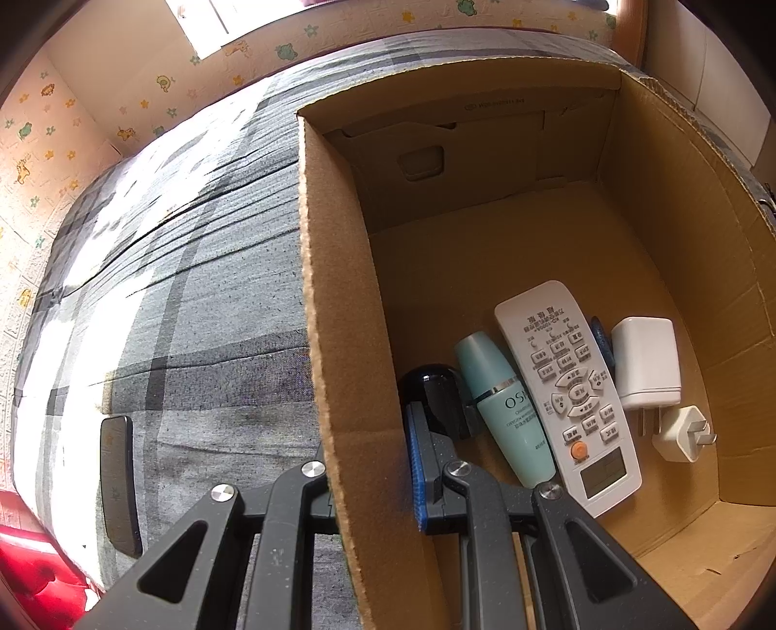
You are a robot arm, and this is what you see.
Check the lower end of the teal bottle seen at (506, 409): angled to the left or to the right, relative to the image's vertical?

Right

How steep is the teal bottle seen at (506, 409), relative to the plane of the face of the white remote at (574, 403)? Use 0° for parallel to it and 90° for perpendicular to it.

3°

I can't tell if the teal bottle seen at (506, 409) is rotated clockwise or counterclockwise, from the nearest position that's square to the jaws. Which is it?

CCW

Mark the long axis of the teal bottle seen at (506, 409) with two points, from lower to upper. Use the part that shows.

(541, 483) and (467, 337)

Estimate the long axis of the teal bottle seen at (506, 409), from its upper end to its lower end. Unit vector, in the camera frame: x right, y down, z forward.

[0.40, 0.81, -0.43]

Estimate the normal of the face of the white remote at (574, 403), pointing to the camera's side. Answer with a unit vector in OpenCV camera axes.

[-0.22, -0.30, -0.93]

